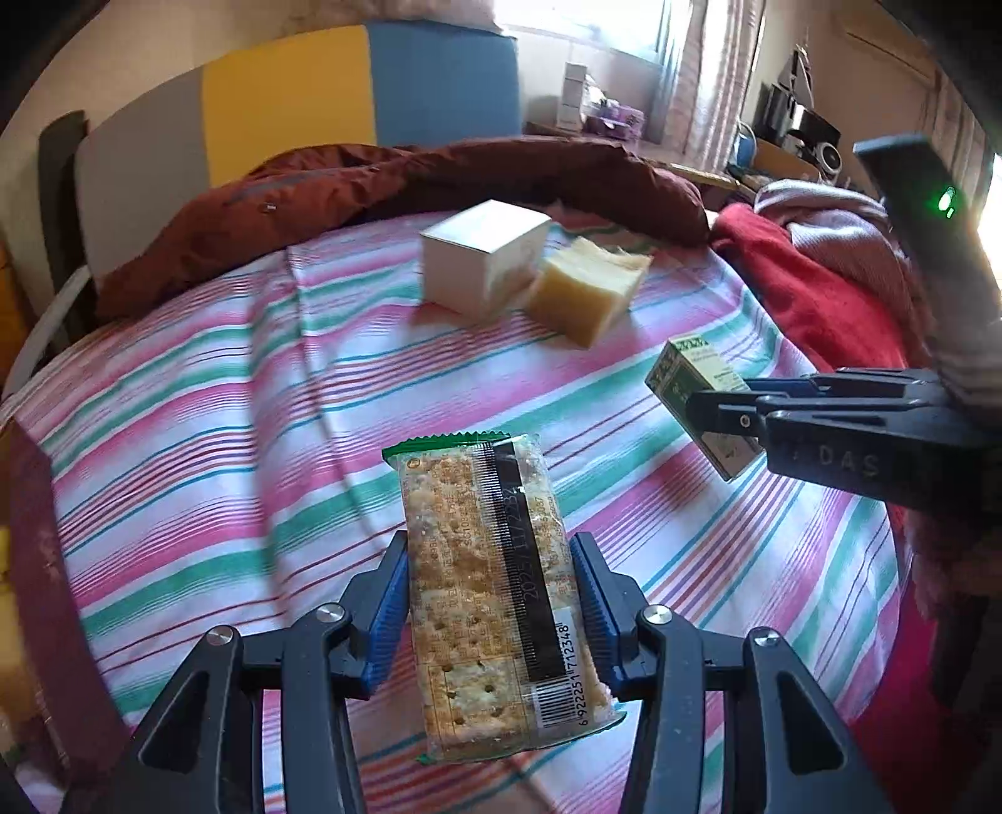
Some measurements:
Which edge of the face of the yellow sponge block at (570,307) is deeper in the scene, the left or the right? Left
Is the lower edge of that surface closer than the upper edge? Nope
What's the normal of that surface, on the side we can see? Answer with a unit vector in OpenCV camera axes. [-0.45, 0.43, -0.79]
